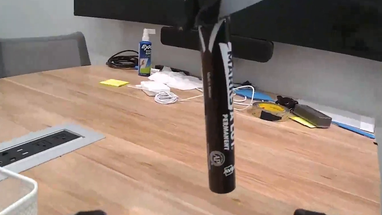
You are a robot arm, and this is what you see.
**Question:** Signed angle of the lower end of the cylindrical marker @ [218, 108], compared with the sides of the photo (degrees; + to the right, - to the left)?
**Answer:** 3

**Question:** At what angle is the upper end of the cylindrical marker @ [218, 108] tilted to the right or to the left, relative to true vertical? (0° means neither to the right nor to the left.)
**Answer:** left by 11°

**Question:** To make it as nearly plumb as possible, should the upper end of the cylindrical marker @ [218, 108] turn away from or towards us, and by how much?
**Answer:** turn it towards us by 1°

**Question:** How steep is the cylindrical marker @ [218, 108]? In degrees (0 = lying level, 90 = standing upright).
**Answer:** 79°

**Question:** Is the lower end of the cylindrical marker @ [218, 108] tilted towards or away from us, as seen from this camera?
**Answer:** away

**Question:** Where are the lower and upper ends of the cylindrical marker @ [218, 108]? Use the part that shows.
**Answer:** [222, 193] and [214, 19]

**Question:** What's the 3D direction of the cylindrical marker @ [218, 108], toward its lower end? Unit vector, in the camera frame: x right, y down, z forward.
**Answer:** [0.08, 0.96, 0.26]

